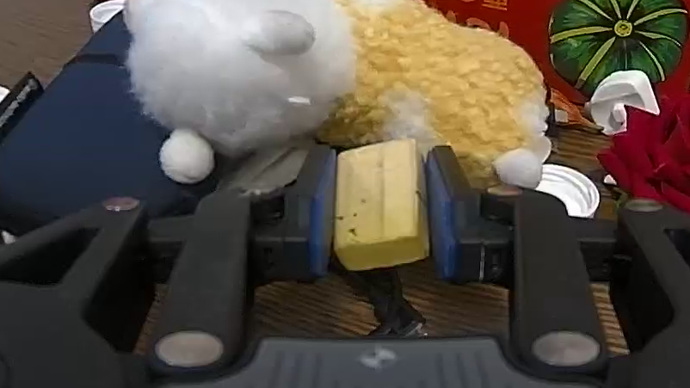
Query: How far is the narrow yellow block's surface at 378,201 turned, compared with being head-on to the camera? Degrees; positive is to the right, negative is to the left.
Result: -16
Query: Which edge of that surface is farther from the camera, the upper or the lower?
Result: Upper
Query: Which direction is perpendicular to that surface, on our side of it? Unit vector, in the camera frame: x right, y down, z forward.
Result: x=-0.24, y=-0.65, z=-0.72
